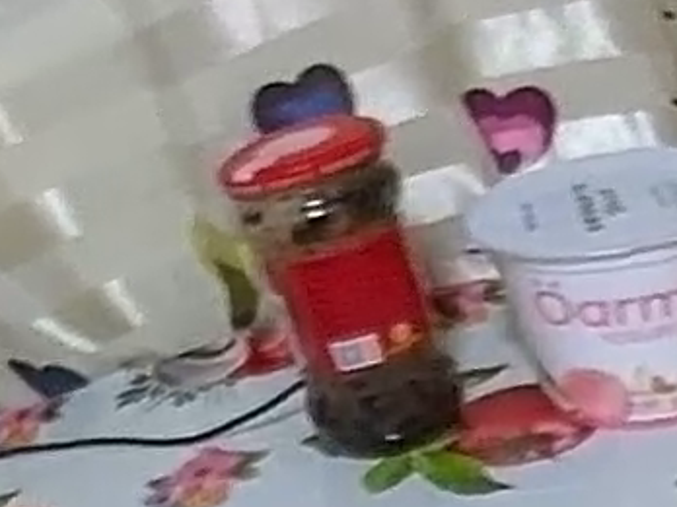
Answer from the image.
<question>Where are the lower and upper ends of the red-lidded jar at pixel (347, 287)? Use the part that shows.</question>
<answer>(402, 450) and (289, 126)</answer>
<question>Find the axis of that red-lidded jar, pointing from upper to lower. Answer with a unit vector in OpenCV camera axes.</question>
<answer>[0.30, 0.90, 0.31]</answer>
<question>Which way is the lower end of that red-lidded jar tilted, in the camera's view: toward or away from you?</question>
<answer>Away</answer>
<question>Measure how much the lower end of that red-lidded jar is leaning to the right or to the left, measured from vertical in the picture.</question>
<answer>19 degrees right</answer>
